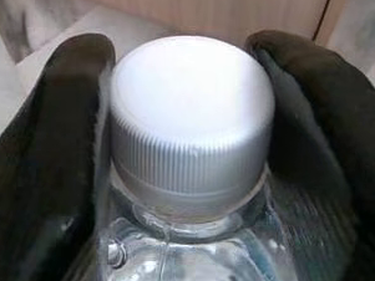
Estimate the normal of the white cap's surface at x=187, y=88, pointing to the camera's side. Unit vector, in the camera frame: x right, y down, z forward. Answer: (0.06, -0.63, -0.77)
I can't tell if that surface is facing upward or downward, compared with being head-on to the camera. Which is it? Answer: up
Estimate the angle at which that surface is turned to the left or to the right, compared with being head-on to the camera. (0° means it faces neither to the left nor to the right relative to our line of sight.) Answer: right by 4°
